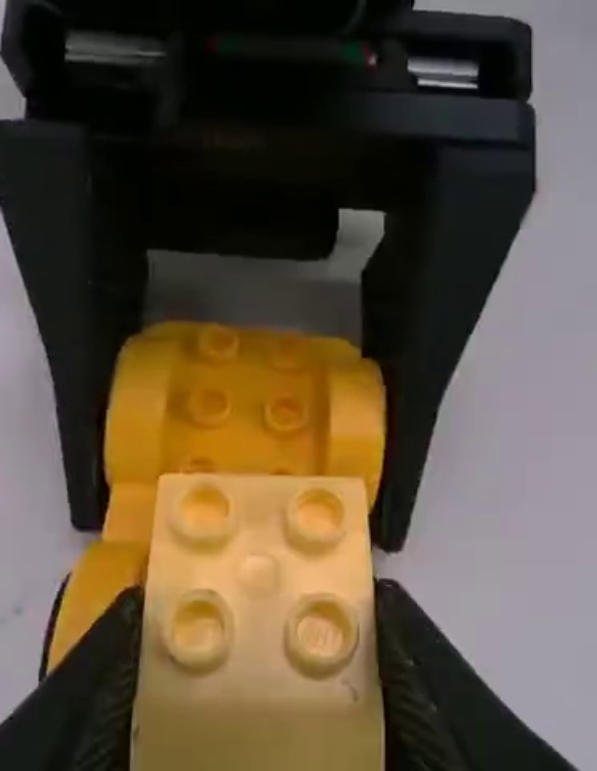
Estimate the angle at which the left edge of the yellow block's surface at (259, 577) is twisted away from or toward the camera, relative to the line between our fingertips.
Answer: 0 degrees
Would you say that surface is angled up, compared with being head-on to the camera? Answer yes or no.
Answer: yes
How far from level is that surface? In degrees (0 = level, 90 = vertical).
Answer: 6 degrees
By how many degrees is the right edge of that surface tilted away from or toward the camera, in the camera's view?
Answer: 0 degrees
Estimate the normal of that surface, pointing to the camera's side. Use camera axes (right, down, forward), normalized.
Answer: (0.05, -0.52, -0.85)
